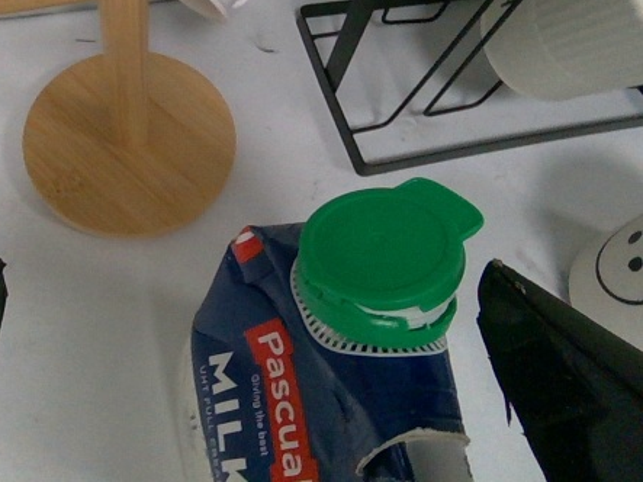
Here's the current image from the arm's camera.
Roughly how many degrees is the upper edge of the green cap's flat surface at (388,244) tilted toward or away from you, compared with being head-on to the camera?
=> away by 36°
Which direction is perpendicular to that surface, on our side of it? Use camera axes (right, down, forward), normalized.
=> [-0.06, -0.60, -0.80]
